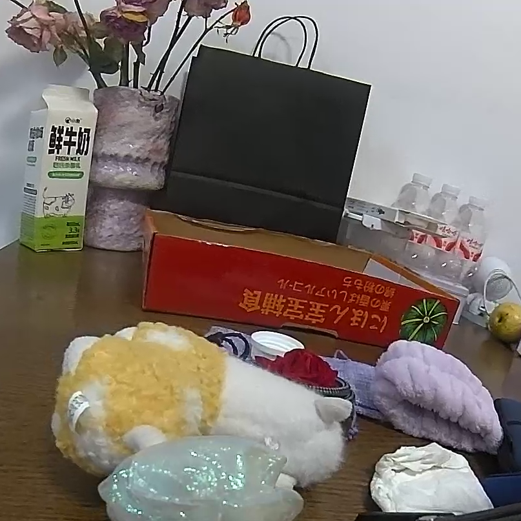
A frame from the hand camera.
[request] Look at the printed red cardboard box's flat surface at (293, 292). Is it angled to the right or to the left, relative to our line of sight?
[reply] To the right
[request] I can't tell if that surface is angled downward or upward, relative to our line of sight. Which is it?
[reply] Downward
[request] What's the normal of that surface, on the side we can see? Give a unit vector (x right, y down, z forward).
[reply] x=0.22, y=0.26, z=-0.94
